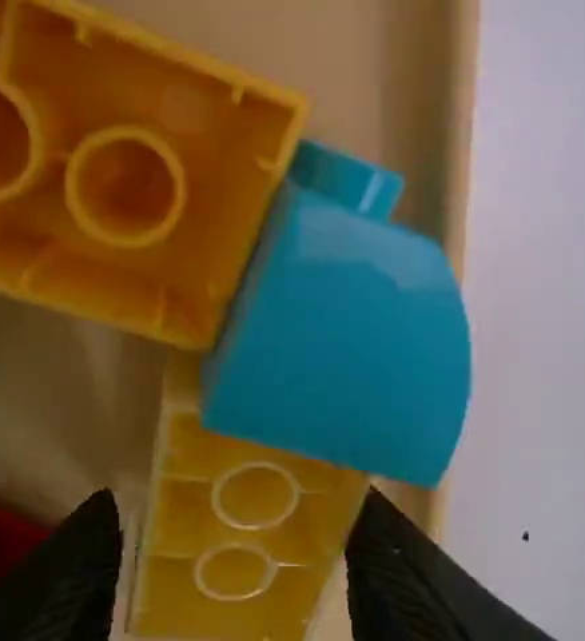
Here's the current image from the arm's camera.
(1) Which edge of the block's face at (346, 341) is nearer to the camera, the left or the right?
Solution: the left edge
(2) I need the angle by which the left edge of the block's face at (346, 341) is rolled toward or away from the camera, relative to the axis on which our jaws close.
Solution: toward the camera by 4 degrees
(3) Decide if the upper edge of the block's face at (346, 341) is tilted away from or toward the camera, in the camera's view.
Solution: toward the camera
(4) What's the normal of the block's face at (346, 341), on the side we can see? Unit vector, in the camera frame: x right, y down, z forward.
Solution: x=0.17, y=0.37, z=-0.91
